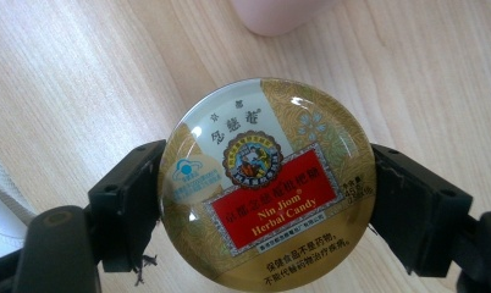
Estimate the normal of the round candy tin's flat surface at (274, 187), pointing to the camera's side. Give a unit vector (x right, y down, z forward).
x=0.08, y=0.14, z=-0.99
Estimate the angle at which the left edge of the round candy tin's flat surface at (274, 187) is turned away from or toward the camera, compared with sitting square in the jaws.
2 degrees toward.
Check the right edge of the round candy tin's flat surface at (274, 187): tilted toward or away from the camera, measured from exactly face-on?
Away.
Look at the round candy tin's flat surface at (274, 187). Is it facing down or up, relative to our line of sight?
Down.
